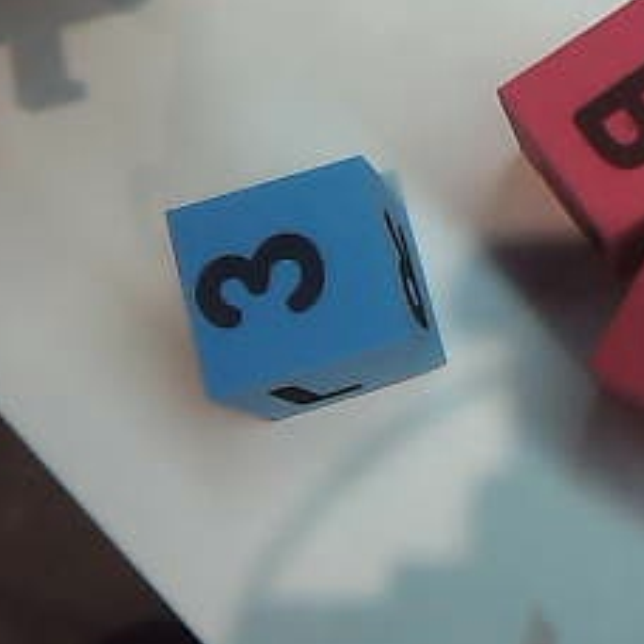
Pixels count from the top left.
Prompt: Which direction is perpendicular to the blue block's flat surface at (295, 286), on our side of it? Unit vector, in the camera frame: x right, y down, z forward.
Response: [-0.26, -0.20, -0.94]

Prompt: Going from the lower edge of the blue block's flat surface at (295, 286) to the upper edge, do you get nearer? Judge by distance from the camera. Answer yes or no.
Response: No.

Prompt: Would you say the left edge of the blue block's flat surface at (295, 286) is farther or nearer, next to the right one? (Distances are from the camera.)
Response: Farther.

